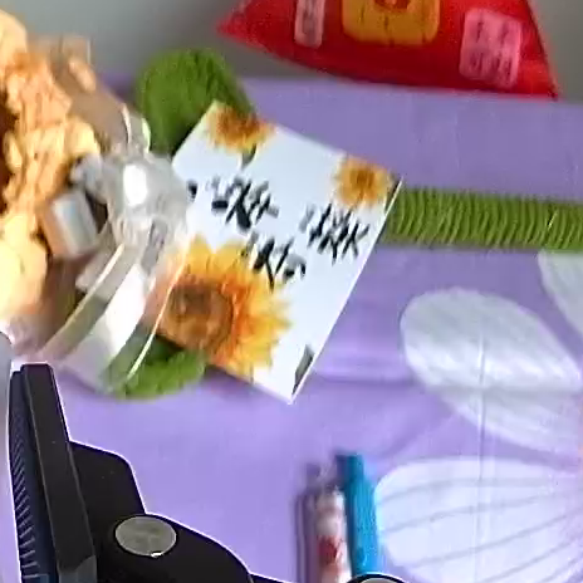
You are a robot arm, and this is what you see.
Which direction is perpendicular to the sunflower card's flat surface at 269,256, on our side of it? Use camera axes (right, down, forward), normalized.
[0.15, -0.51, -0.84]
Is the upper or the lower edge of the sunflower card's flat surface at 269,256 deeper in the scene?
upper
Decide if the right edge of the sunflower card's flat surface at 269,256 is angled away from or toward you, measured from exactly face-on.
away
